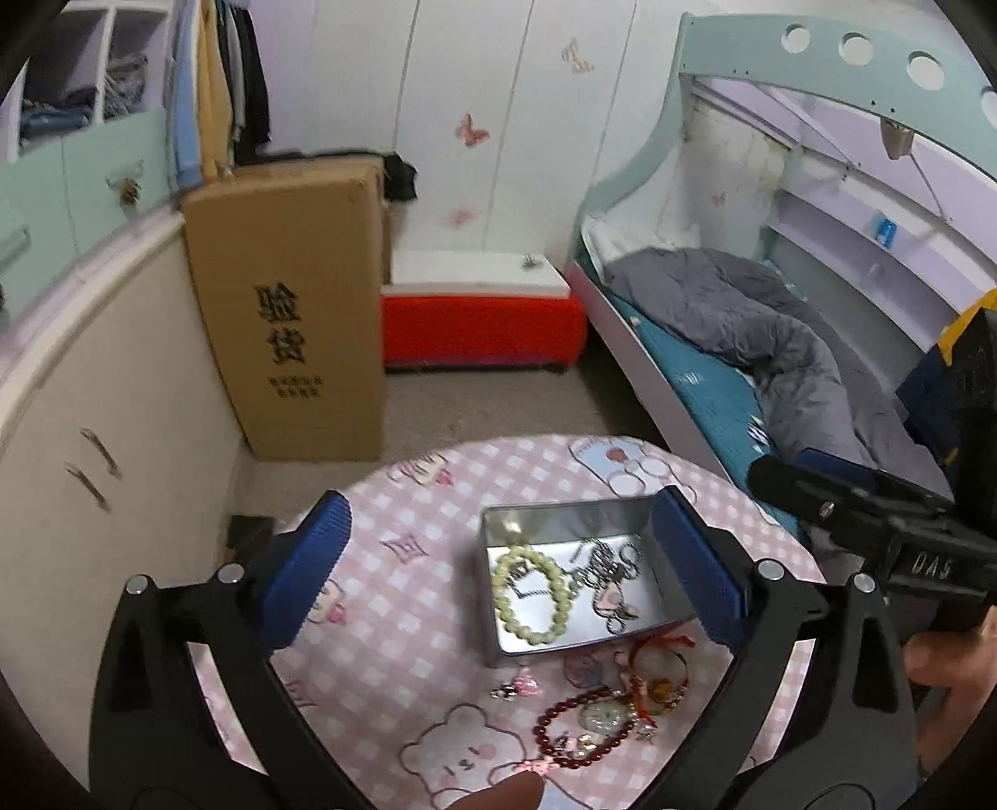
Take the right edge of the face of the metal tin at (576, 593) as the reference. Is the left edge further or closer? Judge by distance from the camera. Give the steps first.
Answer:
Normal (right, down, forward): x=0.14, y=-0.72, z=-0.68
Result: Closer.
